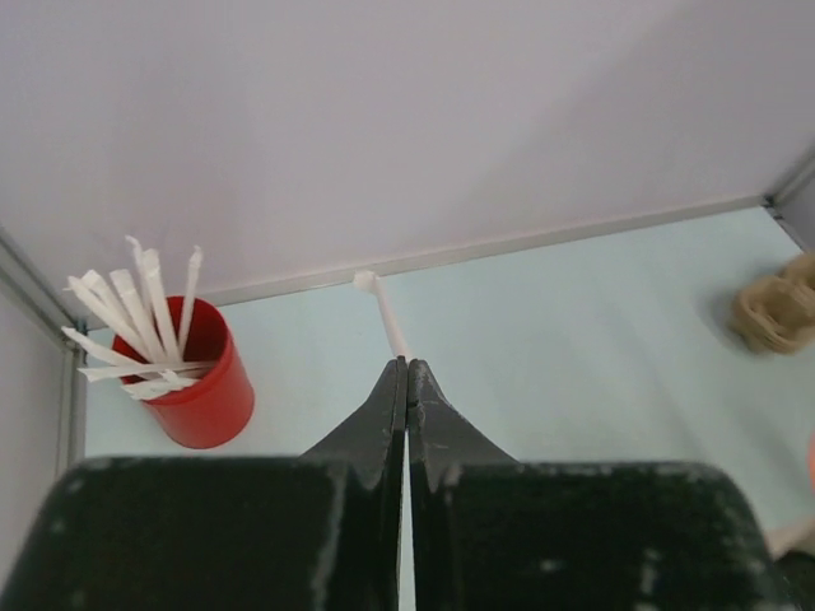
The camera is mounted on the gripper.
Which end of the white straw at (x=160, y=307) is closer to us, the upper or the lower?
upper
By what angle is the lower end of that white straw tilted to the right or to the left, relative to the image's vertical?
right by 13 deg
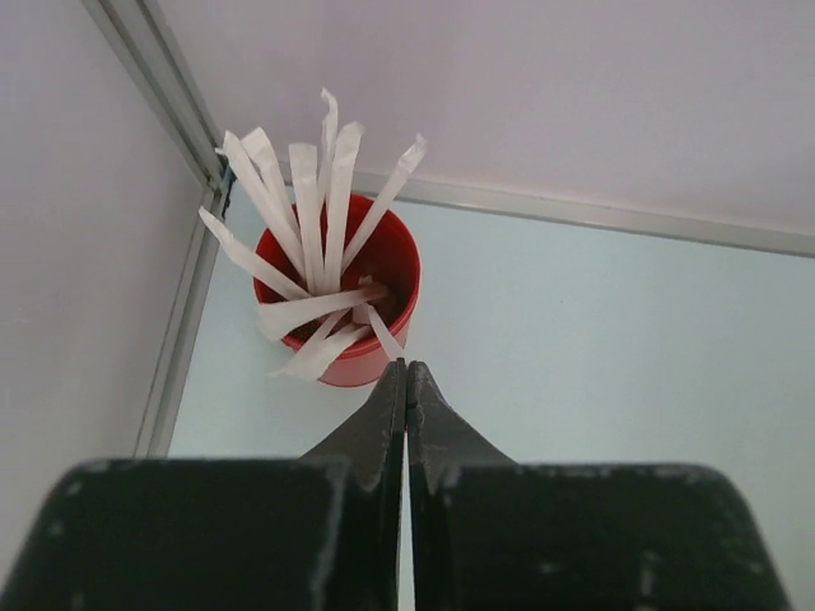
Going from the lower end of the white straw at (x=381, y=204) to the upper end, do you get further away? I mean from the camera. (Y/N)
N
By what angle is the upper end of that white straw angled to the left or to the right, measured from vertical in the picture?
right by 32 deg
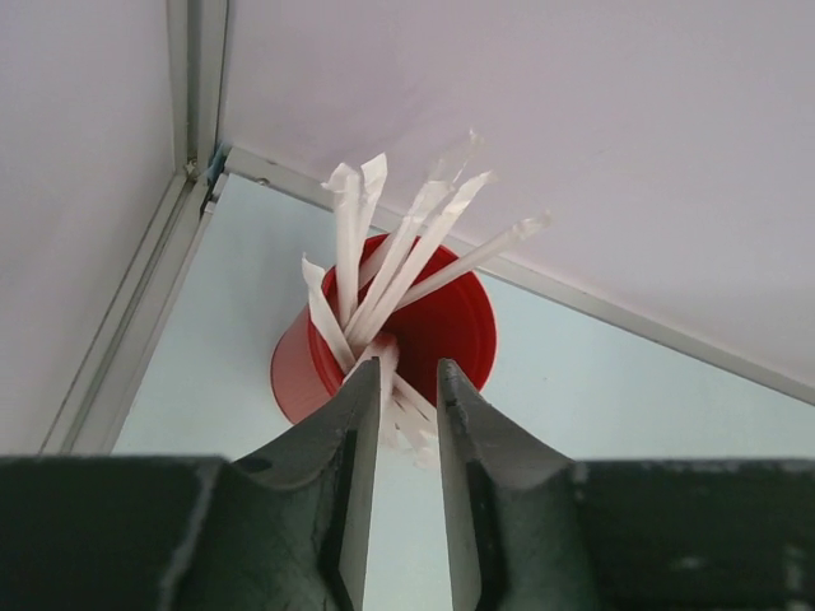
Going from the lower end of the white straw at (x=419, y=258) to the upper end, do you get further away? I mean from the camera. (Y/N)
N
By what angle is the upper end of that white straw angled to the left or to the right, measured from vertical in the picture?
right by 35 deg
